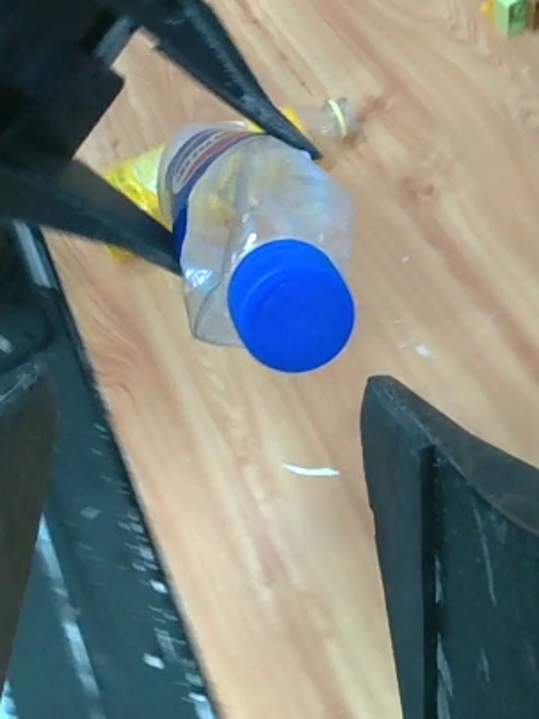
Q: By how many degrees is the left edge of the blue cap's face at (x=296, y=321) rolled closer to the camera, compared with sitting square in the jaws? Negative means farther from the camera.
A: 6
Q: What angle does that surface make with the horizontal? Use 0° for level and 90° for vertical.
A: 46°
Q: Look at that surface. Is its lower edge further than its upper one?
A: Yes
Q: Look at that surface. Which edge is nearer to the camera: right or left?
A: Left
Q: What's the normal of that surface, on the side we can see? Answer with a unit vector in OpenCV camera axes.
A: [0.14, 0.31, -0.94]
